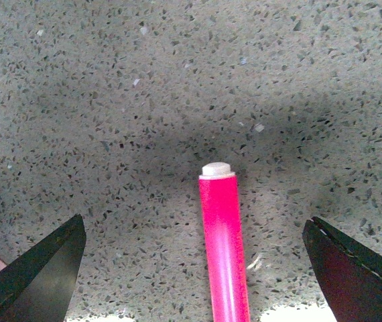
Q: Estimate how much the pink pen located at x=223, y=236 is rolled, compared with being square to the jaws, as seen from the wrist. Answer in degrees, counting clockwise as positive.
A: -8
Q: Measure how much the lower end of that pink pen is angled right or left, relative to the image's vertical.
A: 6° right
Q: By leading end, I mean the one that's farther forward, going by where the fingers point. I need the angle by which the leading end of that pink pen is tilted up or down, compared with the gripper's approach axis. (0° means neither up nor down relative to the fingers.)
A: 61° up
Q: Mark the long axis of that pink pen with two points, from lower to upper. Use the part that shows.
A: x=232, y=321 and x=215, y=162
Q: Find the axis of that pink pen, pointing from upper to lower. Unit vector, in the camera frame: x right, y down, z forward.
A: (0.11, 0.99, 0.02)
